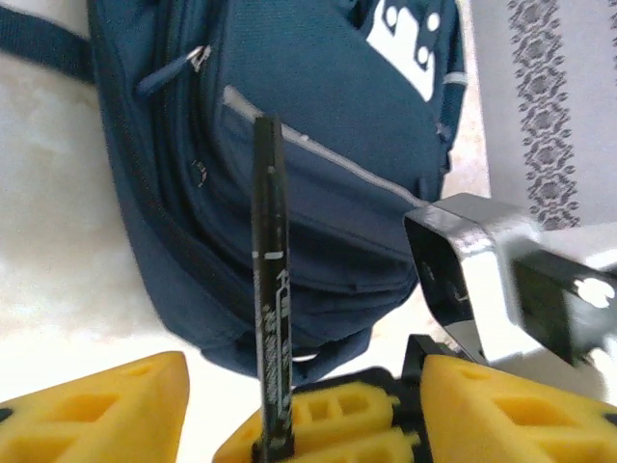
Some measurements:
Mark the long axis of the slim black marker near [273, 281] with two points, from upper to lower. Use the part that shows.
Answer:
[267, 117] and [279, 461]
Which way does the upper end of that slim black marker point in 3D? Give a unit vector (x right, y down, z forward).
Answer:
(-0.01, -0.97, -0.25)
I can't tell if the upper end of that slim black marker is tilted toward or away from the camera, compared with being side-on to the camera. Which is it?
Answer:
toward the camera
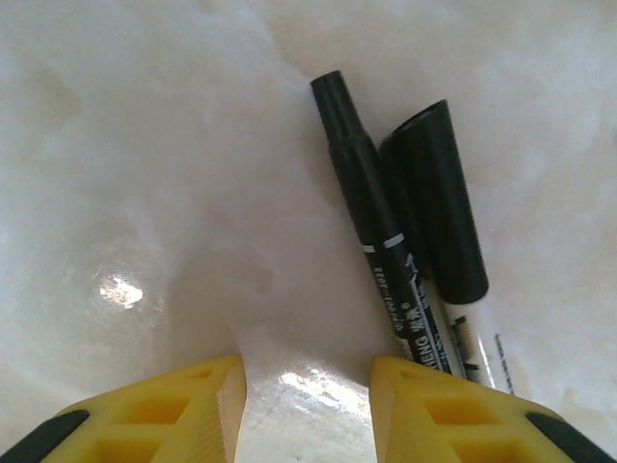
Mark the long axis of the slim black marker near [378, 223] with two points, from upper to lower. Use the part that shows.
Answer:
[325, 74] and [431, 377]
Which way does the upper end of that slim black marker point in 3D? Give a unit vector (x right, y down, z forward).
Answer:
(-0.36, -0.91, -0.21)
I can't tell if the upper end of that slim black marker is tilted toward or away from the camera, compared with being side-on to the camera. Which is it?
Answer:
toward the camera
